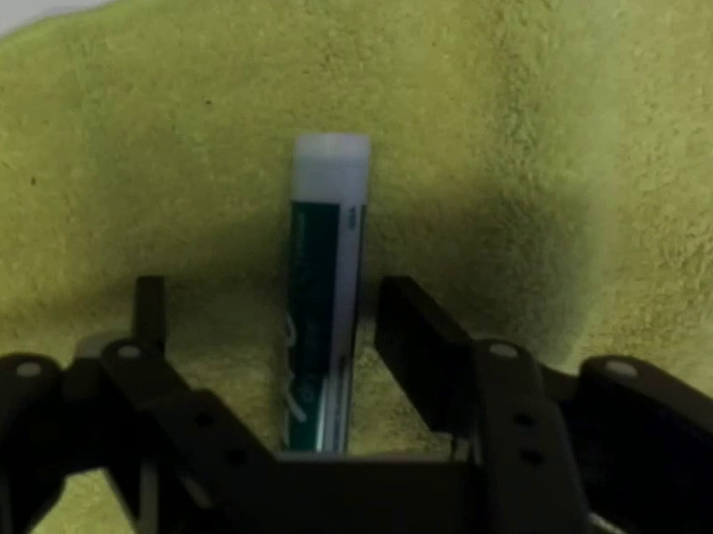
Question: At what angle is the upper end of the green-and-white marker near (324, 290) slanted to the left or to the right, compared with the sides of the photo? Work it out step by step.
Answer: Ends: upper (330, 133); lower (317, 454)
Result: 2 degrees right.

